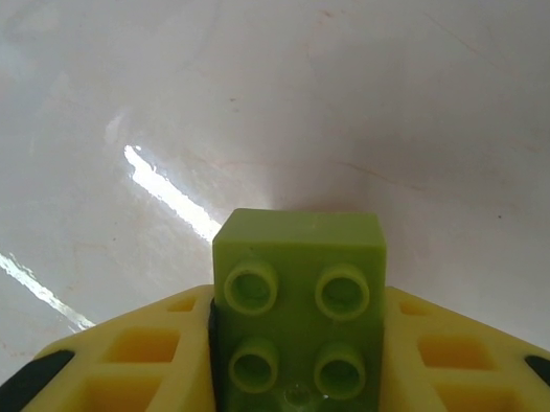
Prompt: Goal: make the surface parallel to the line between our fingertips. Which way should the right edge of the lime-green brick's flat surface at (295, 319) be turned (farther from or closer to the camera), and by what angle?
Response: Turn it farther from the camera by 5 degrees

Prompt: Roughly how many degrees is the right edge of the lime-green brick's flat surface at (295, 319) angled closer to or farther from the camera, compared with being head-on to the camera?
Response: Closer by 6 degrees

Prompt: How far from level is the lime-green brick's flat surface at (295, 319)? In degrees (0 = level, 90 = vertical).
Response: 5 degrees

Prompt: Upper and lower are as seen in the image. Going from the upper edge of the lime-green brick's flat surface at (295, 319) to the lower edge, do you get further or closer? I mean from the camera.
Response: Further

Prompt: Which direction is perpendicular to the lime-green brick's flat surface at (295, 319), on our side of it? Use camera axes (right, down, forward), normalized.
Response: x=-0.13, y=0.24, z=-0.96

